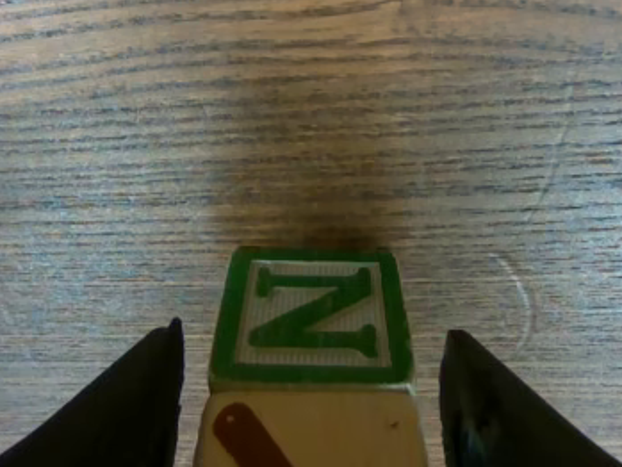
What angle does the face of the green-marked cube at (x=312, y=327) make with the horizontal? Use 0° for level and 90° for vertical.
88°.
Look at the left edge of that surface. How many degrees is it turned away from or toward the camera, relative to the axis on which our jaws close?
2° toward the camera.
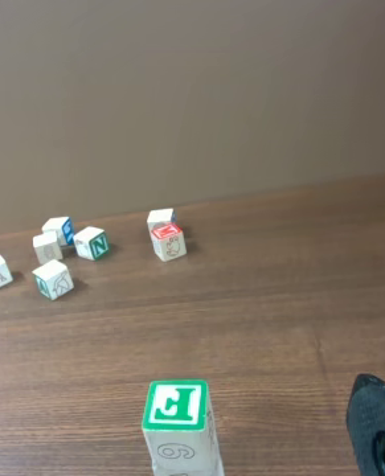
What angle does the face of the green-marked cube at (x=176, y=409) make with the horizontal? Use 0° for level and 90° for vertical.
2°.
